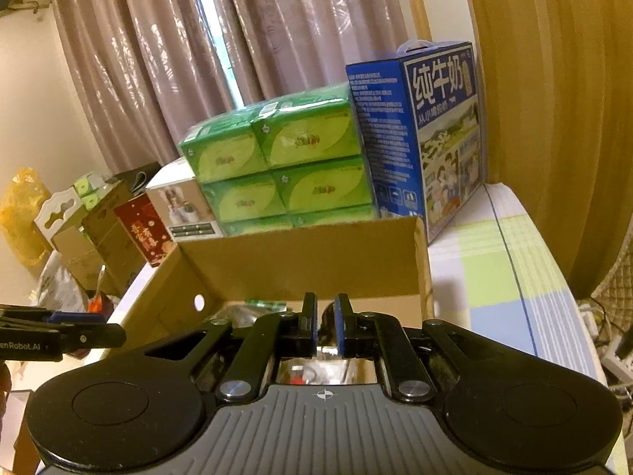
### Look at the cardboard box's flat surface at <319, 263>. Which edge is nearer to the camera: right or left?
The right edge

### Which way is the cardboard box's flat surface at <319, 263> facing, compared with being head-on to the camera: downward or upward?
Downward

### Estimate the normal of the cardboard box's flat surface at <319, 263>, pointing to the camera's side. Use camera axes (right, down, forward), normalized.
x=-0.19, y=0.63, z=-0.75

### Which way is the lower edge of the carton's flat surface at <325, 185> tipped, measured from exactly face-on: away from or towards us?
Away from us

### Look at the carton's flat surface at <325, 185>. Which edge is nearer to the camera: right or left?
The right edge

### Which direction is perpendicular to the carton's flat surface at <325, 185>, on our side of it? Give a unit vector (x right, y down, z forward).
x=-0.18, y=0.64, z=-0.74

